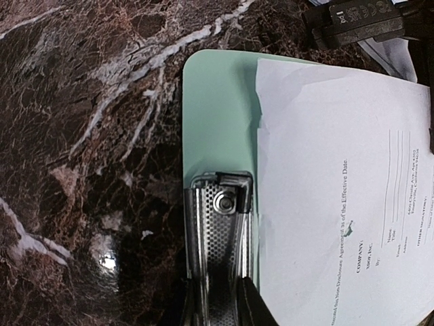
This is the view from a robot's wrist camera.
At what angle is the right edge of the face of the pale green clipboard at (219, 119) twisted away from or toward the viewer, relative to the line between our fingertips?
Away by 5°.

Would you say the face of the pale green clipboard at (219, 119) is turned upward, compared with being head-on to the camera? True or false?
True.

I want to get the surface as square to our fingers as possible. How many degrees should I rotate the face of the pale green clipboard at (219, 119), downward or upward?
Turn it down by 29°.

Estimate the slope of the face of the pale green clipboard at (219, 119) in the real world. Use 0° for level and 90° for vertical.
7°.

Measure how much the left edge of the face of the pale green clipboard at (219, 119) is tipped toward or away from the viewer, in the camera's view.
Toward by 7°.

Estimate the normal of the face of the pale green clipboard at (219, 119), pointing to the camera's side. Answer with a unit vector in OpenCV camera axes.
(0.10, -0.10, -0.99)

